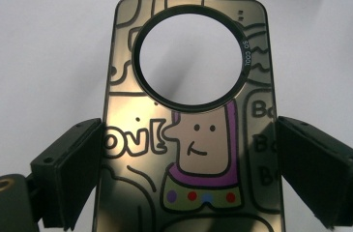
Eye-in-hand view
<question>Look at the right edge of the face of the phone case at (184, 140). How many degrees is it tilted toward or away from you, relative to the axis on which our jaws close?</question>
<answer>1° toward</answer>
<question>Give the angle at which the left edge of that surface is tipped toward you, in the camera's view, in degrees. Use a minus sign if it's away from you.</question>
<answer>4</answer>
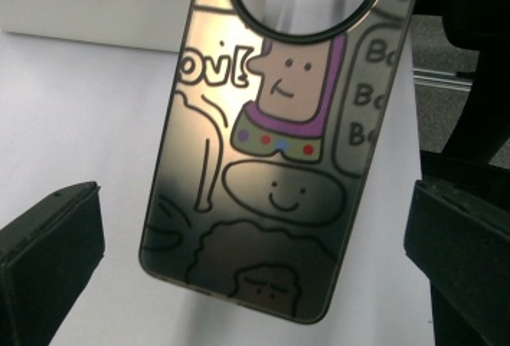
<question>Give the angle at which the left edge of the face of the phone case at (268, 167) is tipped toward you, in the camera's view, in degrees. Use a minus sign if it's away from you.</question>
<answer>-3</answer>
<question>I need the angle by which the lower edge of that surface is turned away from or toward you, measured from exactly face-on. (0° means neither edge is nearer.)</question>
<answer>3° away</answer>
